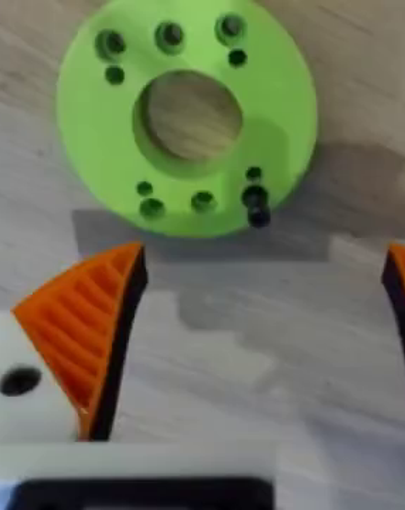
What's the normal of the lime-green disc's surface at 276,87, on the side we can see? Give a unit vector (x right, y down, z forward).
[-0.04, 0.53, -0.85]
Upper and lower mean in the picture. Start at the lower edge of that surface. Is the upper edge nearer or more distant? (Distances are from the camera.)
nearer
